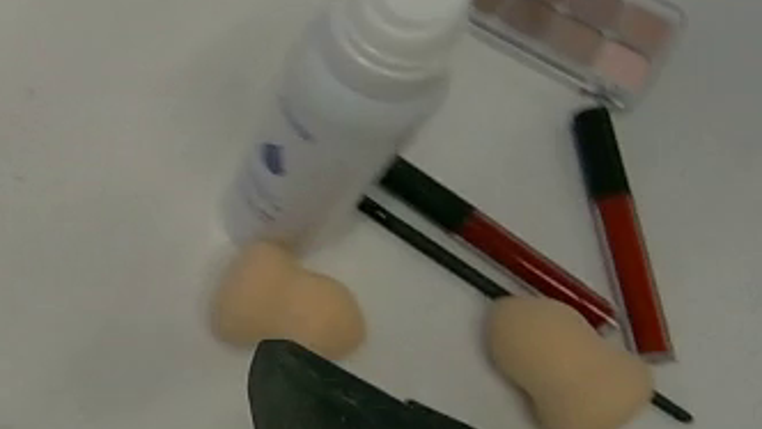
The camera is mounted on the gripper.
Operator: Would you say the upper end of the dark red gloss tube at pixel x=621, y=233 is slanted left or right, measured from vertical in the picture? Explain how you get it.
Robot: Ends: upper x=587, y=110; lower x=656, y=361
Result: Left.
